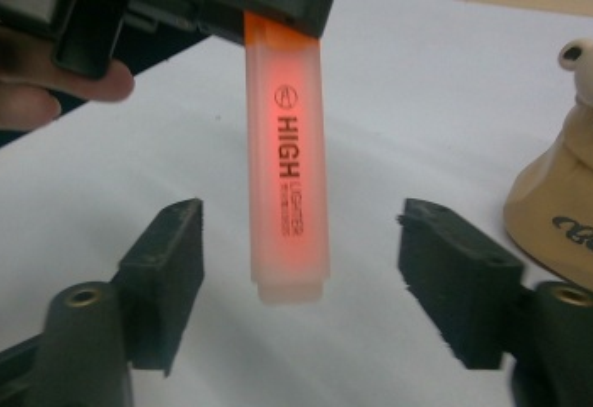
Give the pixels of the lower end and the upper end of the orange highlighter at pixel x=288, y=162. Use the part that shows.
x=297, y=301 and x=279, y=11
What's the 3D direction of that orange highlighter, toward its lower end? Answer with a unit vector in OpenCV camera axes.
[0.06, 1.00, -0.03]
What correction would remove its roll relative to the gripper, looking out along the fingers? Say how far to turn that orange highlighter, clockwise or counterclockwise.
Turn it 4 degrees clockwise
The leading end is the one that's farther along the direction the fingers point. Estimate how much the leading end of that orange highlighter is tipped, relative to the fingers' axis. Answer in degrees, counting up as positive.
70
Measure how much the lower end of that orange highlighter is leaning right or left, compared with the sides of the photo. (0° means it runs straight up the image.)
4 degrees right
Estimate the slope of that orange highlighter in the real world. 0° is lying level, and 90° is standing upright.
41 degrees
